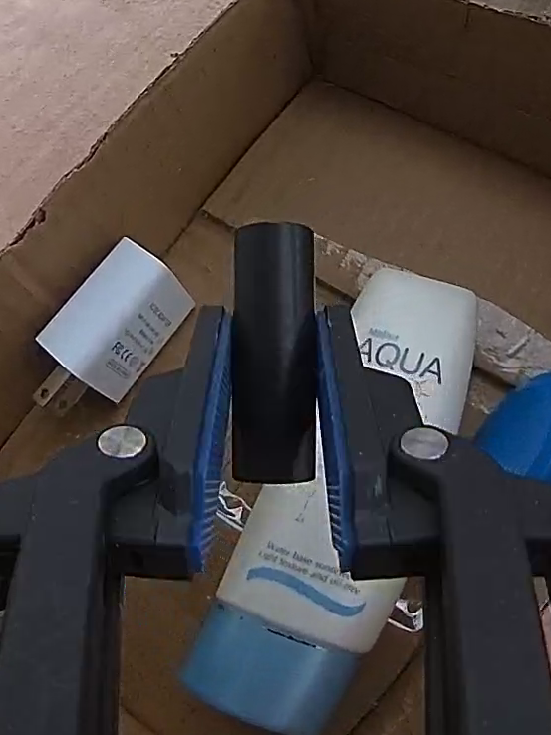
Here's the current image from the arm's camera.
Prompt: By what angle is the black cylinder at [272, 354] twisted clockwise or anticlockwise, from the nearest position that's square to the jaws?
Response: anticlockwise by 1°

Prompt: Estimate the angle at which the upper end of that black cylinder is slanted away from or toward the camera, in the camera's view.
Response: 0°

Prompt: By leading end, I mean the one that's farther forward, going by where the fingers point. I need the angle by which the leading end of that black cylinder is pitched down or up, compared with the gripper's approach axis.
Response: up by 57°

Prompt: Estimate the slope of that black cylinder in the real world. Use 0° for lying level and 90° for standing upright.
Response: 17°

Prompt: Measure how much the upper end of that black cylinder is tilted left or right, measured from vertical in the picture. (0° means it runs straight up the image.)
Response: left by 1°

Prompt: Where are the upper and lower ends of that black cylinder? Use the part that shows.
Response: [271, 222] and [274, 485]

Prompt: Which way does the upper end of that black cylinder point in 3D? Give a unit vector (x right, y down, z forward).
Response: x=-0.01, y=-1.00, z=-0.02

